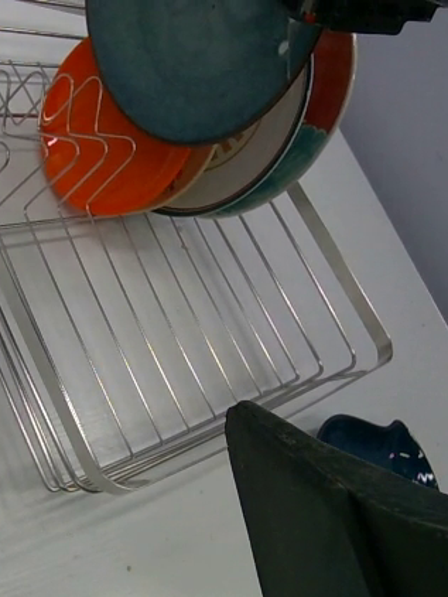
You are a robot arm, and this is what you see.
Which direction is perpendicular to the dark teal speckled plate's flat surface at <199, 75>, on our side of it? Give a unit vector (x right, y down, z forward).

x=-0.47, y=0.23, z=-0.85

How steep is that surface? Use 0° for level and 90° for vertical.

82 degrees

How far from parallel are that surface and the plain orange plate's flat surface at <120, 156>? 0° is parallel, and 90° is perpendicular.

11 degrees

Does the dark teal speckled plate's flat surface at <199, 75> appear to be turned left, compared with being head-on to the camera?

yes

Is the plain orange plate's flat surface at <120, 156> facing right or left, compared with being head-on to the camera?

left

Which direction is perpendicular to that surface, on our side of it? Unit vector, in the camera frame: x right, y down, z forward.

x=-0.33, y=0.11, z=-0.94

